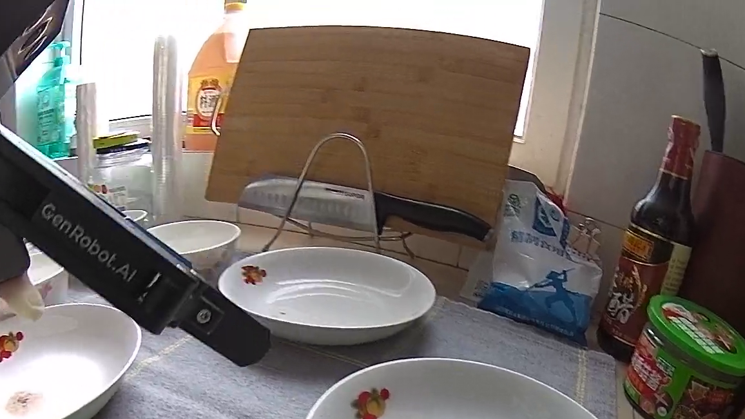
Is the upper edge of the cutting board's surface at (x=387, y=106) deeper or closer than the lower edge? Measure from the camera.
deeper

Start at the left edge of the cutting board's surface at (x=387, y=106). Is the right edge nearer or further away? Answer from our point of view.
nearer

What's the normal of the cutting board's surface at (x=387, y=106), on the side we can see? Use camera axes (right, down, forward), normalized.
[-0.28, -0.15, -0.95]

